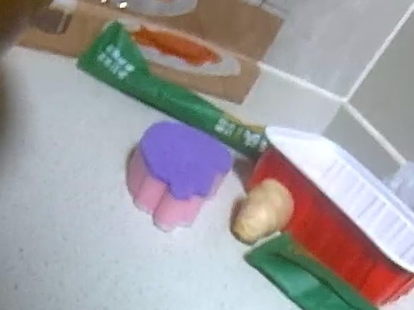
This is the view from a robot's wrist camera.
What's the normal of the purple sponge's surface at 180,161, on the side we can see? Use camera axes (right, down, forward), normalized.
[0.41, -0.79, -0.45]
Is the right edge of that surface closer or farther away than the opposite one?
farther away
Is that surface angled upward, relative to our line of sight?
yes
